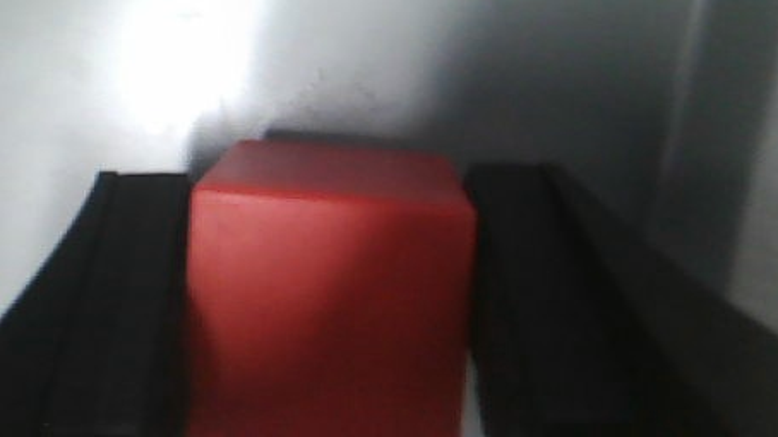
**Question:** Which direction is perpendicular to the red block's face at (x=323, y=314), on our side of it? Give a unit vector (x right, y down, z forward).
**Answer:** (0.09, 0.26, -0.96)

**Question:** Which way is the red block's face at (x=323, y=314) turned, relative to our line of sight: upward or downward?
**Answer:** downward

